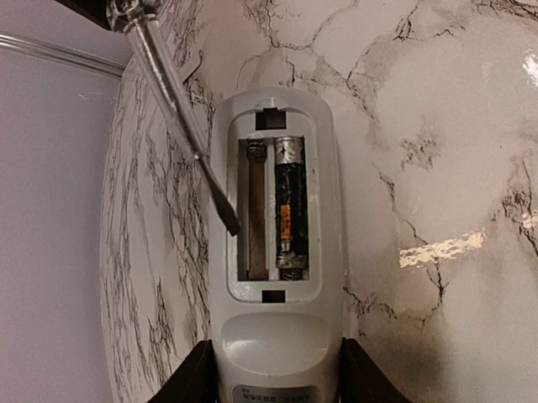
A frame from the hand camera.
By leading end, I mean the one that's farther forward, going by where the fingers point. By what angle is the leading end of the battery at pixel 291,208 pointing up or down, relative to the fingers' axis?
up by 56°

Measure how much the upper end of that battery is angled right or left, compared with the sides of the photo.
left by 1°

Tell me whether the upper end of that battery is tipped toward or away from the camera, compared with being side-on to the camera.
away

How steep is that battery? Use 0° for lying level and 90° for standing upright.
1°

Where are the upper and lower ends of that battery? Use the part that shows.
289,136 and 292,280

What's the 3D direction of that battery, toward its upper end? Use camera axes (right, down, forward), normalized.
(-0.01, -0.98, 0.19)

